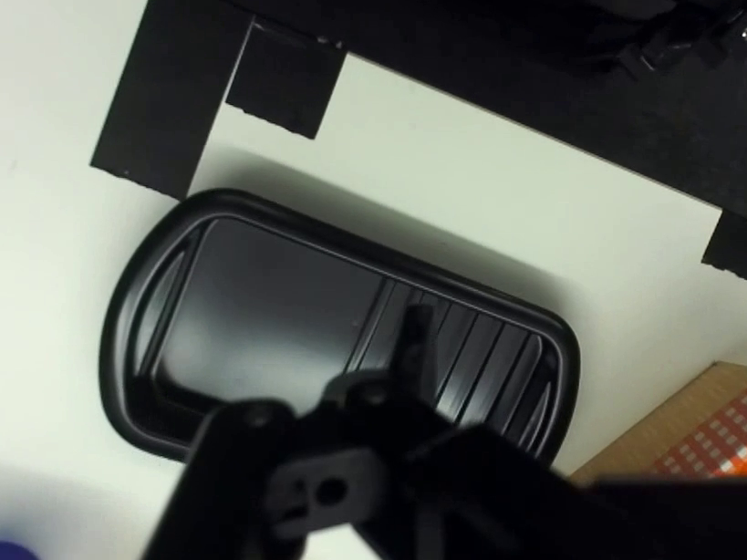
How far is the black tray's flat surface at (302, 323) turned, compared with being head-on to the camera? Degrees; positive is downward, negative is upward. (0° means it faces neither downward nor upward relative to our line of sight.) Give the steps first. Normal (right, down, forward): x=-0.04, y=0.29, z=-0.96
Result: 21
